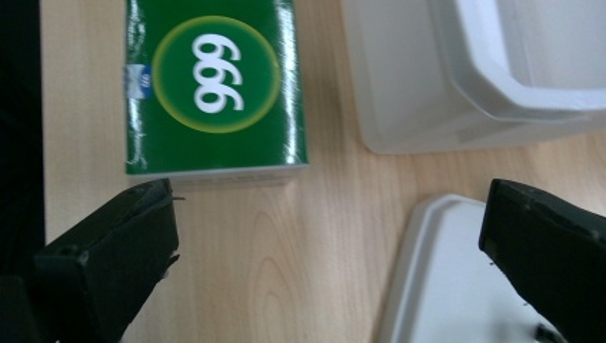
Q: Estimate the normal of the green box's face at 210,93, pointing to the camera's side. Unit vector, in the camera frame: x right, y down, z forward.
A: [0.15, -0.15, -0.98]
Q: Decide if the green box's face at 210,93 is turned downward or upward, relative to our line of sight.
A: upward
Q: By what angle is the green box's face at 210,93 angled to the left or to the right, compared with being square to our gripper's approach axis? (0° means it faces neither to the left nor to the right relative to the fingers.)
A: to the right by 9°
